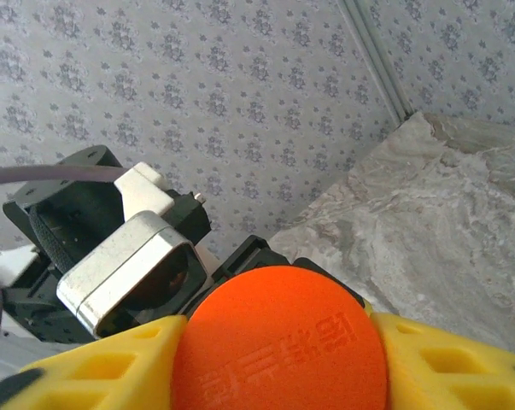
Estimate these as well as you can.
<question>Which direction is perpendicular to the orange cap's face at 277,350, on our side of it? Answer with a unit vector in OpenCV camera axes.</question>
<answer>x=-0.12, y=-0.46, z=-0.88</answer>
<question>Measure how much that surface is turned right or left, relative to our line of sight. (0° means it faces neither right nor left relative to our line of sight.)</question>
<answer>Left by 4°.</answer>
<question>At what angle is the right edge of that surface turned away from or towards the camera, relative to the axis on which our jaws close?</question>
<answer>Towards the camera by 4°.</answer>
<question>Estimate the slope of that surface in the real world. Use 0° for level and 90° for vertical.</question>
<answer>39°.</answer>
